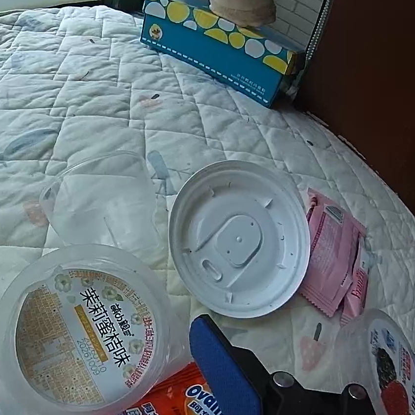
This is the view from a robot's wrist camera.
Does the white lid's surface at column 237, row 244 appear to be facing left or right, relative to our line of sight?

right

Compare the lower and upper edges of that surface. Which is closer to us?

lower

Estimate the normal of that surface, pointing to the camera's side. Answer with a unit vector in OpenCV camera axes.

[0.19, -0.29, -0.94]

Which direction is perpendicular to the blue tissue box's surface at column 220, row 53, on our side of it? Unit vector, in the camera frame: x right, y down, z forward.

[-0.51, 0.55, -0.66]

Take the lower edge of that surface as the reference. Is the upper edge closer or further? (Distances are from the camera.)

closer

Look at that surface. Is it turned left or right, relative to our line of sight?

left

